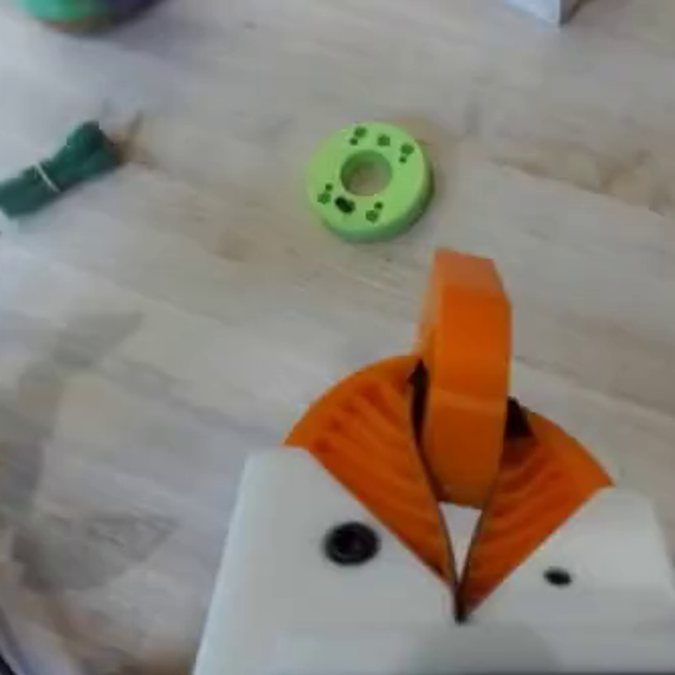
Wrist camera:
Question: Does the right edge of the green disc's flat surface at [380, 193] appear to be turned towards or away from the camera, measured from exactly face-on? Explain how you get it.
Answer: Normal (right, down, forward): (-0.24, -0.34, -0.91)
Result: towards the camera

